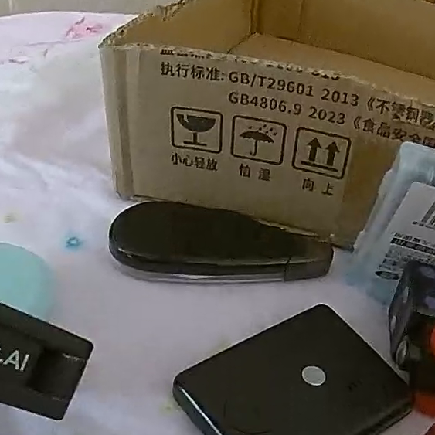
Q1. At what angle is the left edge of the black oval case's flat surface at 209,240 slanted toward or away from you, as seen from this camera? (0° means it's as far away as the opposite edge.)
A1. 6 degrees toward

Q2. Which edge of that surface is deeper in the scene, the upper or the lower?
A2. upper

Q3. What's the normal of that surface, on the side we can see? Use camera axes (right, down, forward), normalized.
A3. (0.08, -0.77, -0.63)

